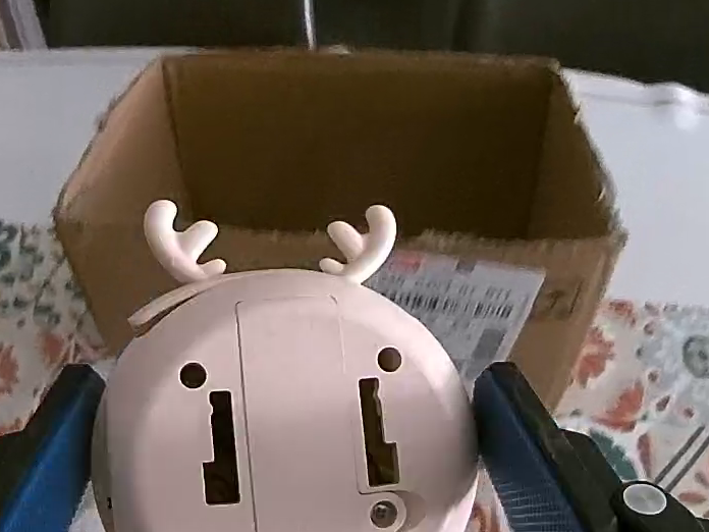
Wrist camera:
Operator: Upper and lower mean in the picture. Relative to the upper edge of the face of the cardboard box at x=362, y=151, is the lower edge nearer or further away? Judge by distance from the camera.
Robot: further away
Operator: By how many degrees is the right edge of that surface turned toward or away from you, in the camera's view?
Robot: toward me by 7°
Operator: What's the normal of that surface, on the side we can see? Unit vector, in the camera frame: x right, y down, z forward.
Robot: x=-0.11, y=0.70, z=-0.70
